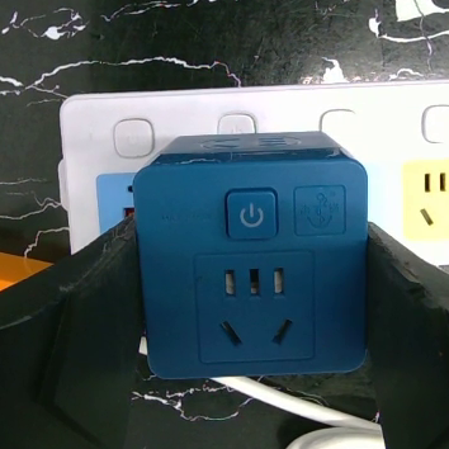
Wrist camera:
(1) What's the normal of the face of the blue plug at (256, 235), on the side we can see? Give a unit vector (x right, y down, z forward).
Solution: x=-0.05, y=0.25, z=-0.97
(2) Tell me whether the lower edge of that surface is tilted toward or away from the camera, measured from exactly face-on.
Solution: away from the camera
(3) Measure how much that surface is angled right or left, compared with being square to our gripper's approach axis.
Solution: 2° right
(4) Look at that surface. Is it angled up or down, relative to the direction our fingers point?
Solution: up
